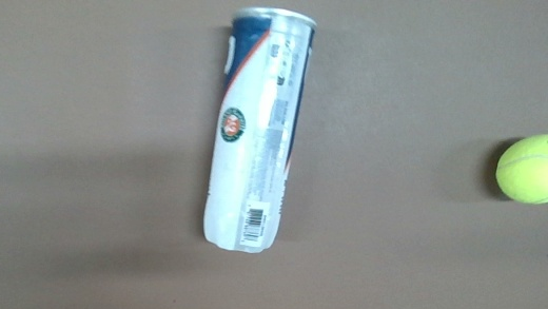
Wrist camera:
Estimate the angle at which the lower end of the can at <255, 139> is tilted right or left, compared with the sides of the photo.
Left by 9 degrees
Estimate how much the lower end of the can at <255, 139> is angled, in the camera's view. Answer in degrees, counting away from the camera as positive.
2
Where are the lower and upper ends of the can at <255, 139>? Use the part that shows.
<237, 251> and <276, 8>
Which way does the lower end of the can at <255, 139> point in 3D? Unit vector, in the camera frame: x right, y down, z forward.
[-0.16, 0.99, 0.06]
